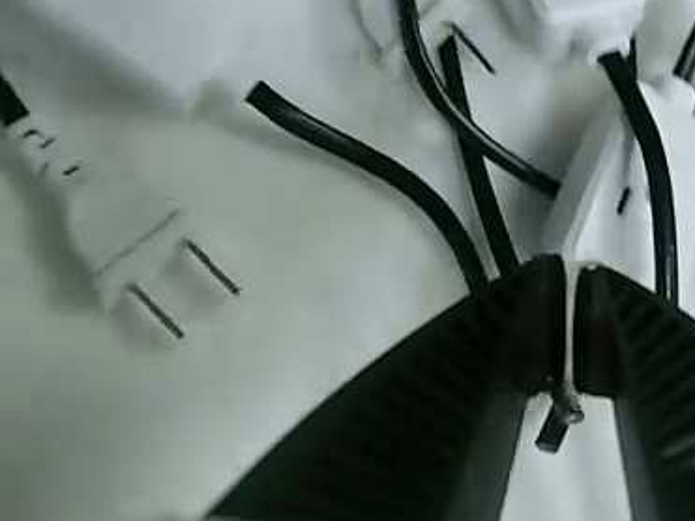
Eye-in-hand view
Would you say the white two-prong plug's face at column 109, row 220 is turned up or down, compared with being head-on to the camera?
up
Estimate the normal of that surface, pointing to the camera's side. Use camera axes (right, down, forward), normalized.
[0.09, -0.19, -0.98]
